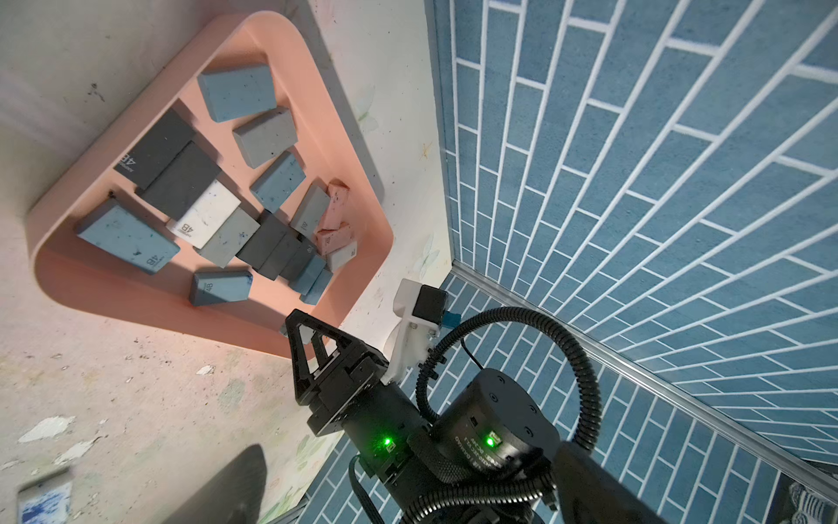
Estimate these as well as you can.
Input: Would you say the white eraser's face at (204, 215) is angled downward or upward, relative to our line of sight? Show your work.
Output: Normal (right, down, forward): (0.80, 0.46, -0.37)
Result: downward
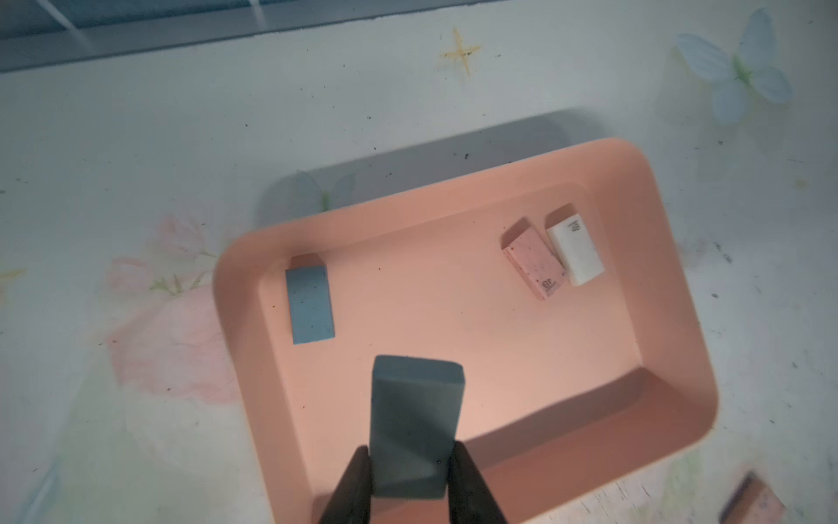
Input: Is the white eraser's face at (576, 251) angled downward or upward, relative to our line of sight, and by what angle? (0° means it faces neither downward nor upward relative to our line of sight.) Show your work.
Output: Normal (right, down, forward): (0.17, -0.12, -0.98)
Result: 10° upward
